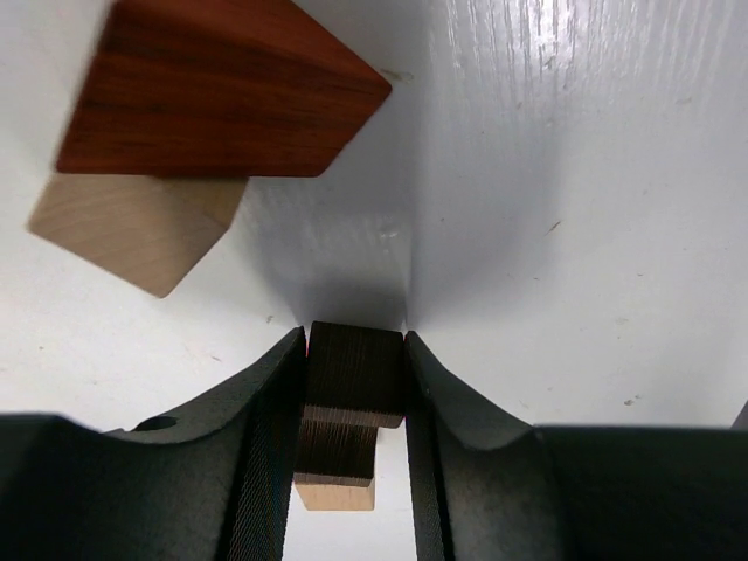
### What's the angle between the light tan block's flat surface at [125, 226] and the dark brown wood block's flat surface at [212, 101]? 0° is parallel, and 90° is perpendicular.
44°

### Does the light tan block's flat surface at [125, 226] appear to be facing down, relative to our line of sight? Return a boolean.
true

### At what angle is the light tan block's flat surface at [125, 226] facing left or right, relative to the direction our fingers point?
2° left

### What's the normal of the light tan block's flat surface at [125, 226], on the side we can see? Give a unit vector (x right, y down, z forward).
x=-0.04, y=0.72, z=-0.69

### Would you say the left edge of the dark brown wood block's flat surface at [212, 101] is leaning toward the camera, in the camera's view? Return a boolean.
true

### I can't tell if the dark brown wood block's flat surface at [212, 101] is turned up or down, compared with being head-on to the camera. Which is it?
down

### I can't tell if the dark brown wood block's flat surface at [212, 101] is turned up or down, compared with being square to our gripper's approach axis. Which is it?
down

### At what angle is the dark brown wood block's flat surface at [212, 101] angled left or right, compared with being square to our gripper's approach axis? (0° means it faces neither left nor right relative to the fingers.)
35° right

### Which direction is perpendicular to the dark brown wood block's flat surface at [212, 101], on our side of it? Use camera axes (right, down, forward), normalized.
x=0.53, y=0.82, z=-0.22

